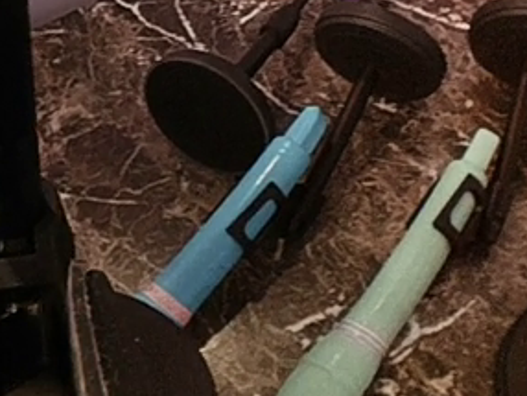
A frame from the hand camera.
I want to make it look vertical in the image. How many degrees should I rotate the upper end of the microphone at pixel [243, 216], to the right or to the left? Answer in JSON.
{"turn": "left", "degrees": 38}
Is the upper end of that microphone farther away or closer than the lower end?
Farther away
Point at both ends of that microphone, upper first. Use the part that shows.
[320, 110] and [160, 316]
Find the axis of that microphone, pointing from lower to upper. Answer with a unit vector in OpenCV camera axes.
[0.57, -0.77, 0.28]
